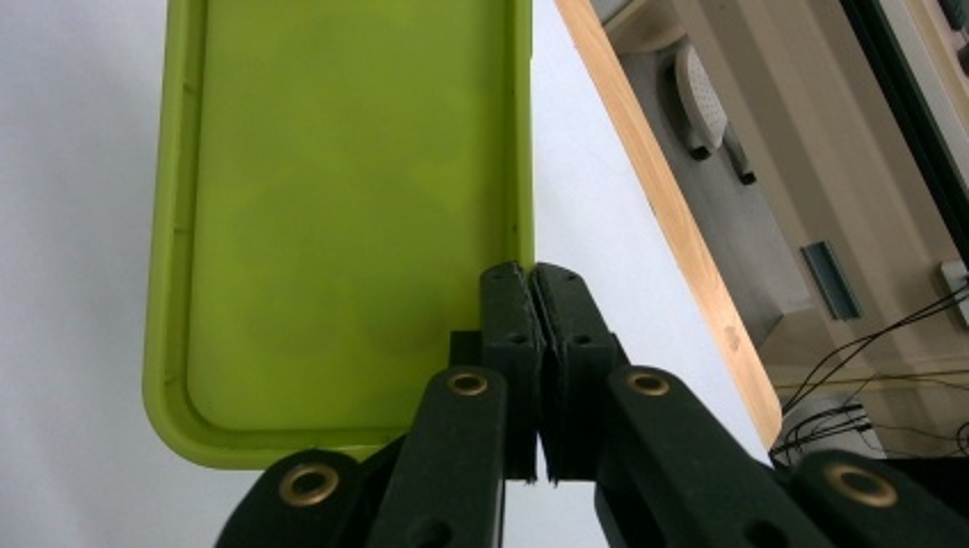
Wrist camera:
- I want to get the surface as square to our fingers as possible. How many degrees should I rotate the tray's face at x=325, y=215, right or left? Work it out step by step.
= Normal (right, down, forward): [0.11, -0.08, -0.99]
Fingers: [-0.01, -0.31, 0.95]
Result: turn it 6° left
